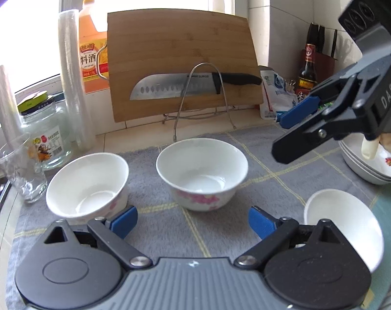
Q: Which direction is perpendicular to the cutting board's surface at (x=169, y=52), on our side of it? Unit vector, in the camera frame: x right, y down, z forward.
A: [0.34, 0.15, -0.93]
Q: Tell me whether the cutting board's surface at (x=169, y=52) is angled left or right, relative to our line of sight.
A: right
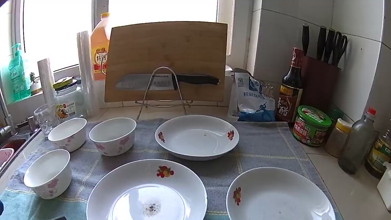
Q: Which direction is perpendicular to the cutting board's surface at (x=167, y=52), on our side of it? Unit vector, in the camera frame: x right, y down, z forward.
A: [-0.03, 0.07, -1.00]
